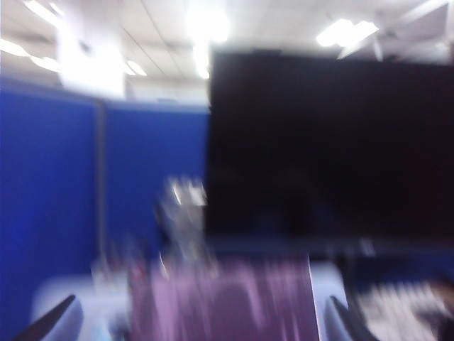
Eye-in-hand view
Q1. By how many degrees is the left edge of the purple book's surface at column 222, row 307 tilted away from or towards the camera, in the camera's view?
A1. towards by 10°

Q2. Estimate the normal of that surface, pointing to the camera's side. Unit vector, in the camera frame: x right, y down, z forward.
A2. [0.19, -0.36, -0.91]

